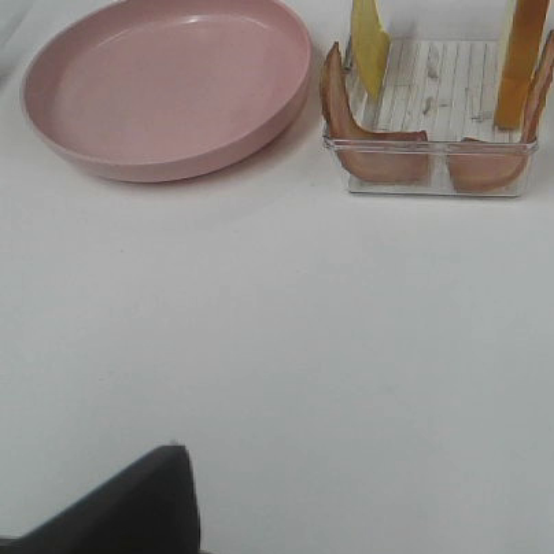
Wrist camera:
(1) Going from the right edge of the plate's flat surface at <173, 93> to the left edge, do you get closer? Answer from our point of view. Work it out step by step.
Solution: Normal (right, down, forward): (-0.20, -0.61, -0.77)
Result: no
